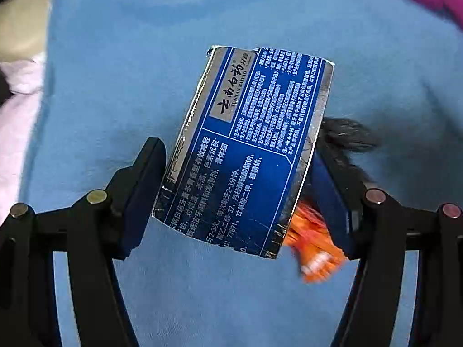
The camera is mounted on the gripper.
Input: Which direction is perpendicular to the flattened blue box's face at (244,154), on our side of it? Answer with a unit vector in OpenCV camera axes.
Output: (-0.19, -0.12, -0.98)
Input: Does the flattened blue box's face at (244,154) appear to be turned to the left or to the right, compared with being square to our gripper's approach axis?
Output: Left
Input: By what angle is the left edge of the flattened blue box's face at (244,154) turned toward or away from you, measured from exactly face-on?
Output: 9 degrees away
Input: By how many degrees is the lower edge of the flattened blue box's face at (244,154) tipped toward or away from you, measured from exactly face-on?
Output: 11 degrees toward
